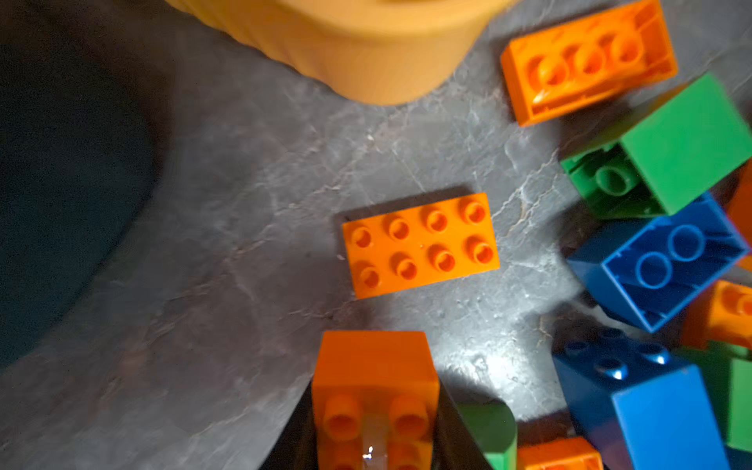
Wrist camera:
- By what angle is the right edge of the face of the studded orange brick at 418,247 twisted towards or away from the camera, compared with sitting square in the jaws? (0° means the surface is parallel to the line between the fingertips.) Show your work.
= Normal (right, down, forward): (0.00, 0.01, -1.00)
Line between the fingertips: (1.00, 0.00, 0.02)
Result: Towards by 1°
